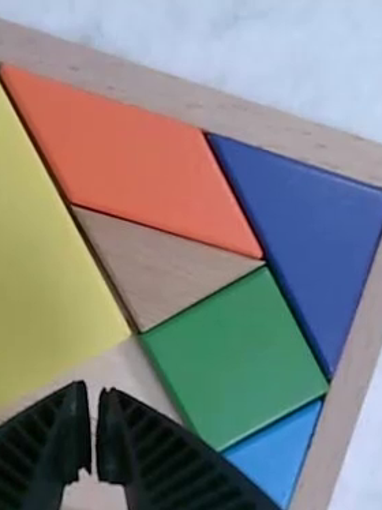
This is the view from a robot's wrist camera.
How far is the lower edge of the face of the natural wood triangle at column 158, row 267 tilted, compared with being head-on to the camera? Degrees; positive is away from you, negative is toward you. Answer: -3
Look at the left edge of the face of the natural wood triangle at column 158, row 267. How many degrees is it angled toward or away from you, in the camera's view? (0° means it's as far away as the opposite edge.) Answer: toward by 6 degrees
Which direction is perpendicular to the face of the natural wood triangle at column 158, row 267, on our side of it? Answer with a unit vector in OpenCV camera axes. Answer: x=0.15, y=-0.07, z=-0.99
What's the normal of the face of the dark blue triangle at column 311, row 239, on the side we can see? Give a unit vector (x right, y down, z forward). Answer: x=0.18, y=-0.07, z=-0.98
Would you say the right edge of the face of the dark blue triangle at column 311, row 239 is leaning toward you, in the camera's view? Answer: no
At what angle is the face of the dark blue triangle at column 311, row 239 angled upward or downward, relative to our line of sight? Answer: up by 5 degrees
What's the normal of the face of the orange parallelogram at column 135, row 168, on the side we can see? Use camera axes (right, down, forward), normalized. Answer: x=0.16, y=-0.06, z=-0.99
